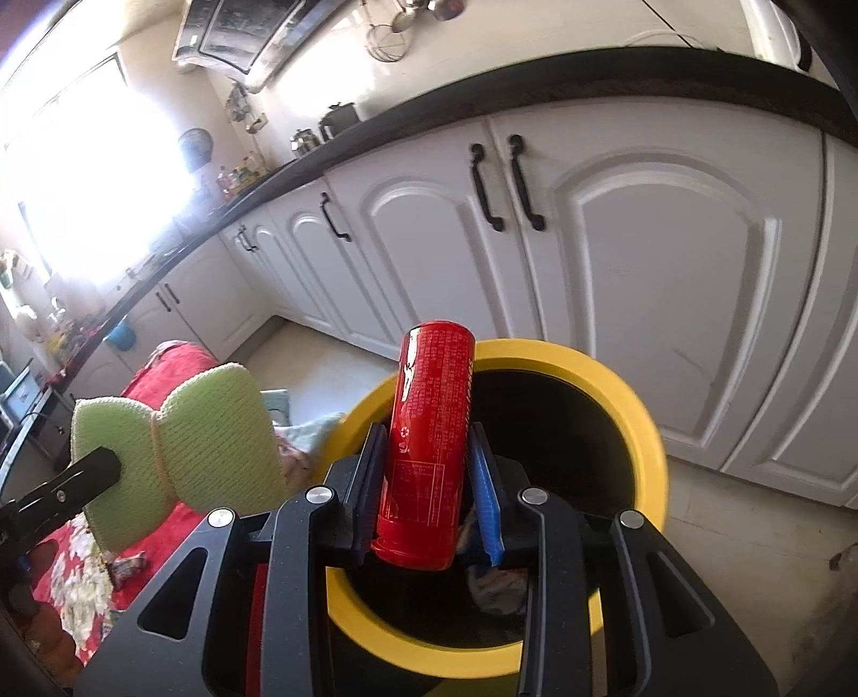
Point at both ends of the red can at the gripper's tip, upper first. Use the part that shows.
439,320 and 410,568
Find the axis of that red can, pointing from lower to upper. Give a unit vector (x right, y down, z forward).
(0.11, -0.91, 0.39)
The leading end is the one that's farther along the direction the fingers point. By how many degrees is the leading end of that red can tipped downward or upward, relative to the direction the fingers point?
53° up
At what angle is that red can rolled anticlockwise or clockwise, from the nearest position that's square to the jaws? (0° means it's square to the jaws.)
8° clockwise
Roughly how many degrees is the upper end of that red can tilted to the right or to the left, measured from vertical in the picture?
7° right
